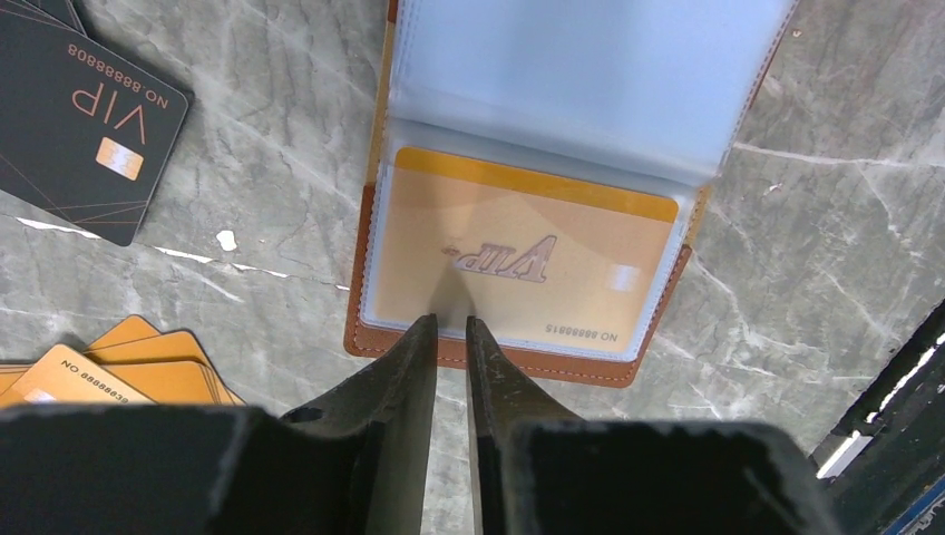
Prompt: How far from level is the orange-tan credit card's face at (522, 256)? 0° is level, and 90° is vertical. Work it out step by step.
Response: Normal (right, down, forward): (0.07, 0.42, -0.91)
Up: (0.05, 0.46, -0.89)
Result: 3 deg

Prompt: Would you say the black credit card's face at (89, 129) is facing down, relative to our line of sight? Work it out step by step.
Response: Normal (right, down, forward): (0.06, 0.45, -0.89)
Result: yes

